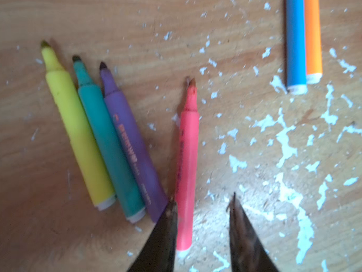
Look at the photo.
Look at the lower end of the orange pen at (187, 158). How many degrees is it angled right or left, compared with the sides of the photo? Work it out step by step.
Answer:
Ends: lower (182, 257); upper (191, 78)
Result: 3 degrees left
